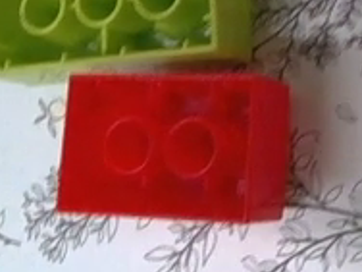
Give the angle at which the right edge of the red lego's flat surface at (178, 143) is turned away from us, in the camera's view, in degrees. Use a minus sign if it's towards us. -27
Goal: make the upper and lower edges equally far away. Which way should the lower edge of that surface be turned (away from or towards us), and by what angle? turn it 6 degrees away from us
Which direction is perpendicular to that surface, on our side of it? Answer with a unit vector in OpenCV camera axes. [-0.46, -0.10, -0.88]
